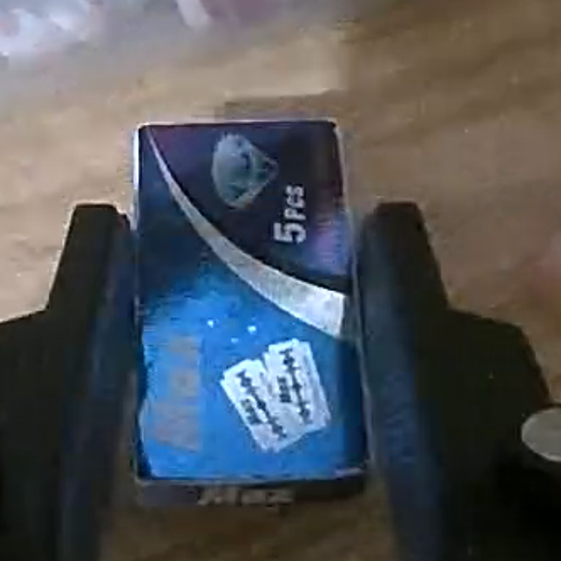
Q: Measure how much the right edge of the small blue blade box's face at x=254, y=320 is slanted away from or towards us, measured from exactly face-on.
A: 2° away from us.
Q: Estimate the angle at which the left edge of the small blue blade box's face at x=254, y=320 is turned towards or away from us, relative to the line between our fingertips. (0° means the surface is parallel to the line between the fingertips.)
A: 1° towards us.
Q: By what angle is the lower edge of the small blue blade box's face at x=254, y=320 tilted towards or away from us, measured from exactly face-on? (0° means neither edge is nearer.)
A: 17° towards us.
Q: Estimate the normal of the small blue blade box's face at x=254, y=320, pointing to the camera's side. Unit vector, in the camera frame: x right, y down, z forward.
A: [0.06, -0.33, -0.94]
